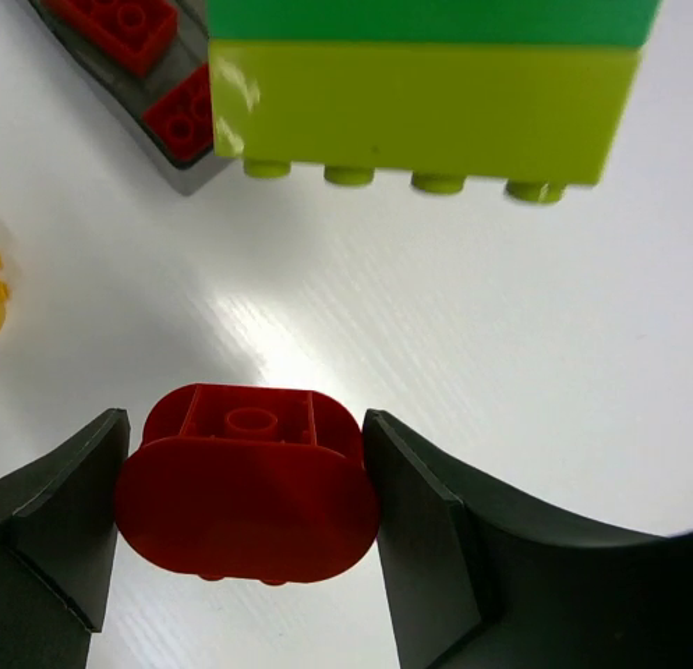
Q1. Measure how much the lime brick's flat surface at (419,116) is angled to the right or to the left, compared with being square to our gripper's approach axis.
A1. 16° left

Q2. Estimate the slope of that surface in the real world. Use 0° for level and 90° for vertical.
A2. 40°

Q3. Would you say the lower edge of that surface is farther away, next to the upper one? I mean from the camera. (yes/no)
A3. yes

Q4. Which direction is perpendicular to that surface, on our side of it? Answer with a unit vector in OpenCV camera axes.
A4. (-0.13, 0.53, -0.84)

